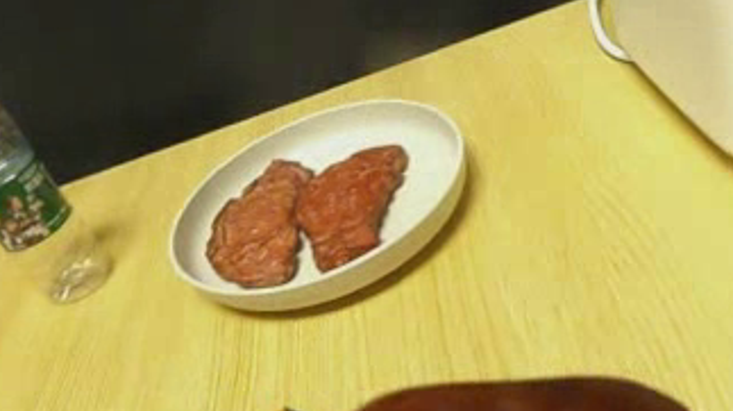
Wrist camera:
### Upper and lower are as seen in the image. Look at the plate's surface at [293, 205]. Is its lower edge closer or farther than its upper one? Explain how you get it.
Normal (right, down, forward): x=-0.39, y=-0.71, z=-0.58
Result: closer

